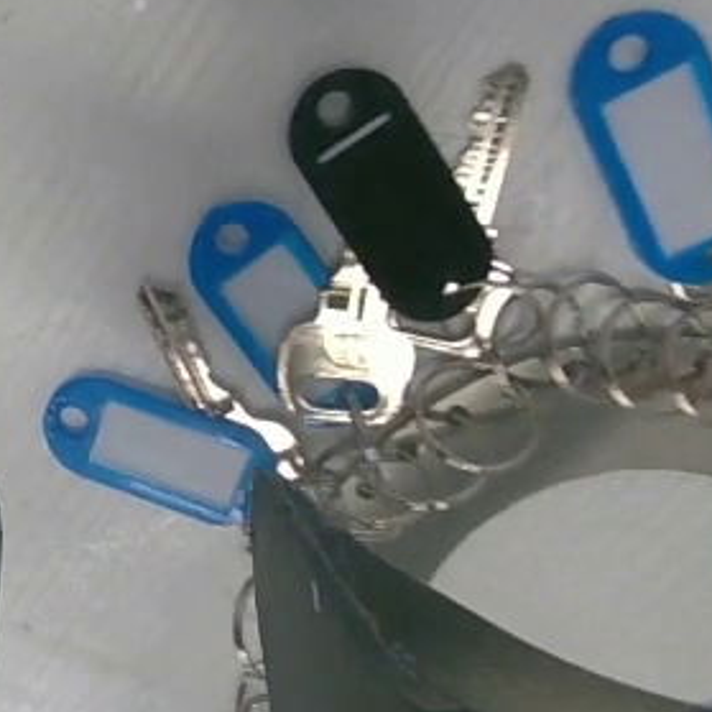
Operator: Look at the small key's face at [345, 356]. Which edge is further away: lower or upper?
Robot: lower
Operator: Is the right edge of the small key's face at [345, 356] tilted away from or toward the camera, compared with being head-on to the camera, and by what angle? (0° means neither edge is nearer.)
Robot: away by 3 deg
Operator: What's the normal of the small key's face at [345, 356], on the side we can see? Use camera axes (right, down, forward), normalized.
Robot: (0.06, 0.37, -0.93)
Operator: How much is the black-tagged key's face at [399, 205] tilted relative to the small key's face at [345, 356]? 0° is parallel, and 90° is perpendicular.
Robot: 6 deg
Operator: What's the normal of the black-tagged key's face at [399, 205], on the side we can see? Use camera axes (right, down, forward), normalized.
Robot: (0.10, 0.27, -0.96)
